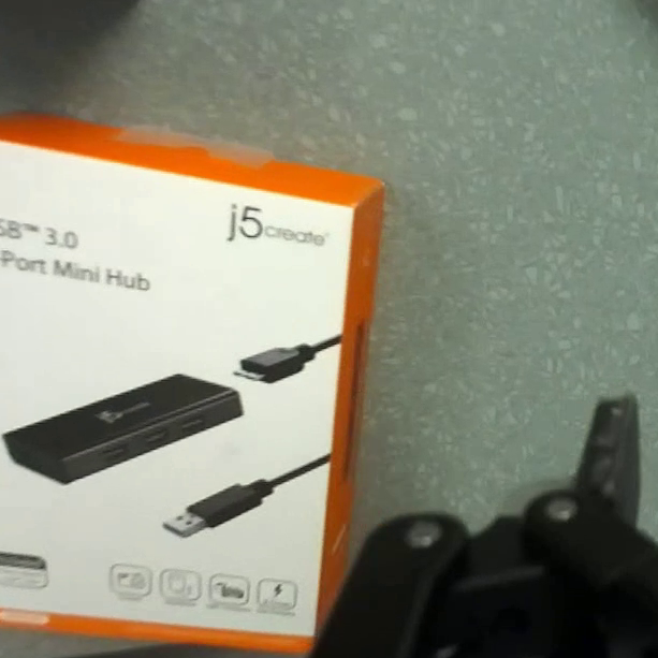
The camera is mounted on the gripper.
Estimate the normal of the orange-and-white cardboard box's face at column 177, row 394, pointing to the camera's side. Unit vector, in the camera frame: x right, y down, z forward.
[-0.28, 0.36, -0.89]
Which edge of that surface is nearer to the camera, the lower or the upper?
Upper
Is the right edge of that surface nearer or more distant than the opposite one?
Nearer
